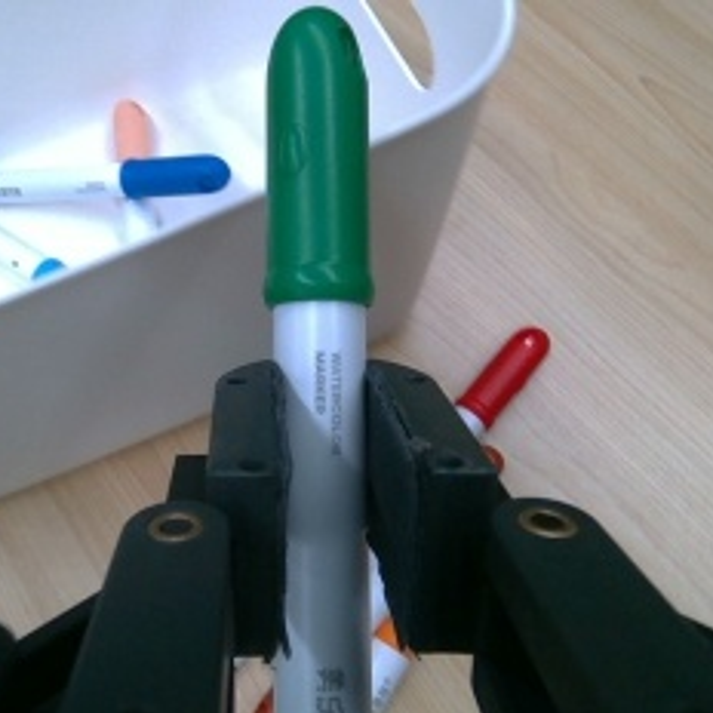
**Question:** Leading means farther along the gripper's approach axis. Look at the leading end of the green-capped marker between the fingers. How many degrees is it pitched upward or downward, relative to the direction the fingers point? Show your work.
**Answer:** Ends: upper (319, 9); lower (322, 304)
Axis, lower to upper (right, down, forward): x=-0.02, y=-1.00, z=0.09
Fingers: x=-0.14, y=-0.29, z=0.95
Result: upward by 68 deg

